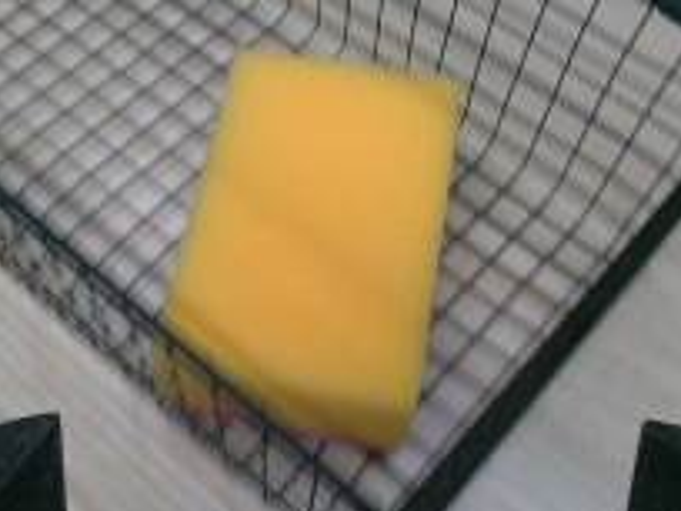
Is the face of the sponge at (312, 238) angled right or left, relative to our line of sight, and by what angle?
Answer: 3° right
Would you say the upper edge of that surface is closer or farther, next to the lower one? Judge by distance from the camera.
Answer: farther
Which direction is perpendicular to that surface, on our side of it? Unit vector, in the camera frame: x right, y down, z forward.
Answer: (0.08, -0.53, -0.85)
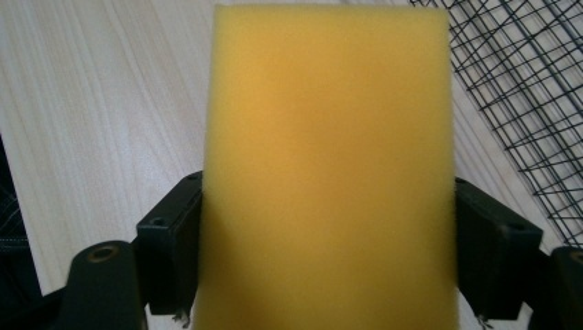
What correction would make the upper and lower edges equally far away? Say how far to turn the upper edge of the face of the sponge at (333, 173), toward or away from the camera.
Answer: 0°
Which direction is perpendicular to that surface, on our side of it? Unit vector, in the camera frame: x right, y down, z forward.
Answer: (0.01, -0.04, -1.00)
